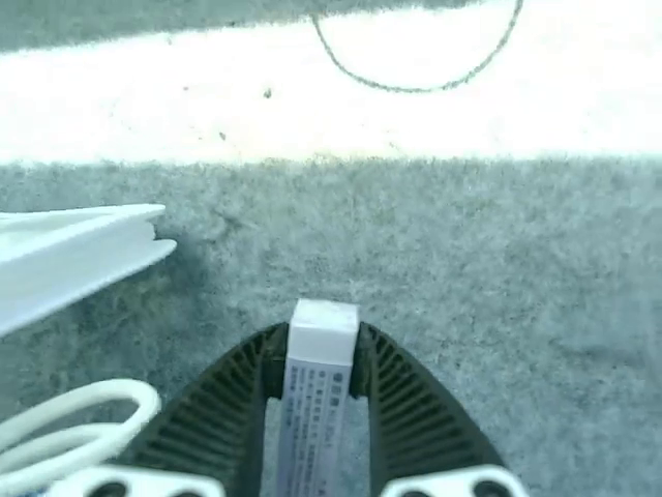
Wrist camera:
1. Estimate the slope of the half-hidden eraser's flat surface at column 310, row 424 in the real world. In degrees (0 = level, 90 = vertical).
21 degrees
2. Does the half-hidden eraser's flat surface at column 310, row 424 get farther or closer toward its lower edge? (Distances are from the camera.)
farther
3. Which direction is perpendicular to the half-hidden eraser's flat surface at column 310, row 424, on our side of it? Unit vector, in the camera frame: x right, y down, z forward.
[0.00, 0.21, -0.98]
